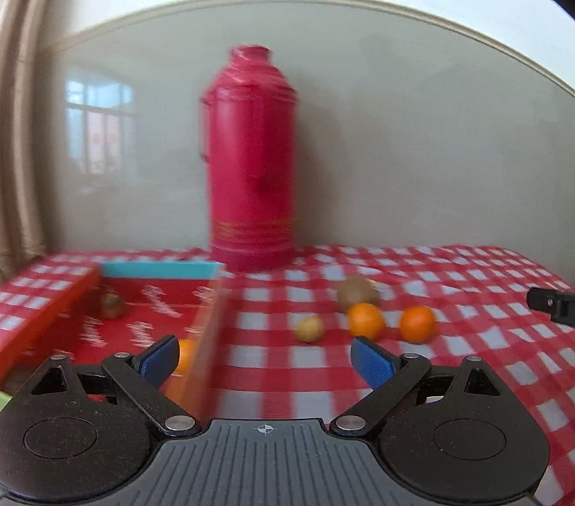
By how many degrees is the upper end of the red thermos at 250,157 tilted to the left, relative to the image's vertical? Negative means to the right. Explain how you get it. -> Ends: upper 252,44; lower 249,272
Result: -1
